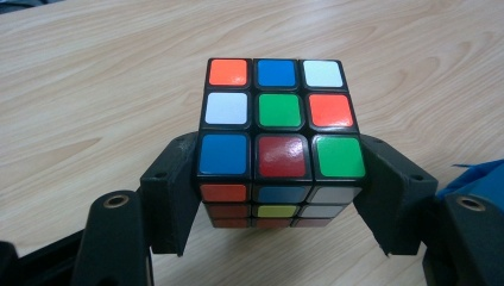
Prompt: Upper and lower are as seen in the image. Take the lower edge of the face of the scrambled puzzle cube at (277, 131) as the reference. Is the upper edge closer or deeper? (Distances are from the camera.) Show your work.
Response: Normal (right, down, forward): [0.02, -0.47, -0.88]
Result: deeper

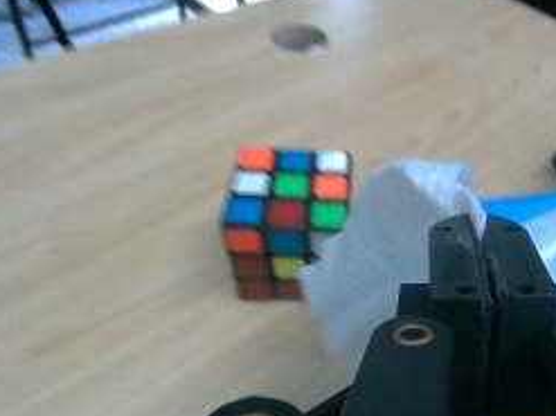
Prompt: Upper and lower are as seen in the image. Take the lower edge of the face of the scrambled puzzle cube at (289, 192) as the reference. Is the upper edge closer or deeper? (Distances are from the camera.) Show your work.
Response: Normal (right, down, forward): [-0.09, -0.70, -0.71]
Result: deeper

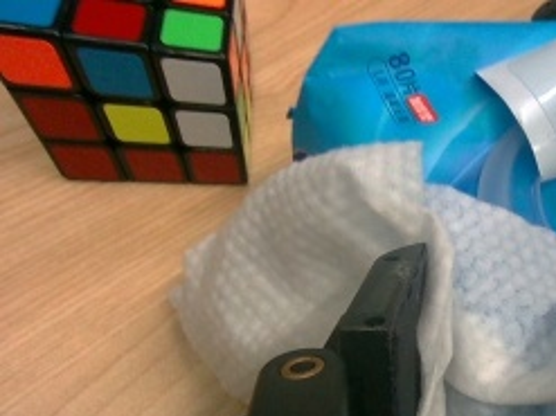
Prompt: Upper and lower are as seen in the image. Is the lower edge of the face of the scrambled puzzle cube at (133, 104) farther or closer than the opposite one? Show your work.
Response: Normal (right, down, forward): [-0.03, 0.79, -0.61]
Result: farther

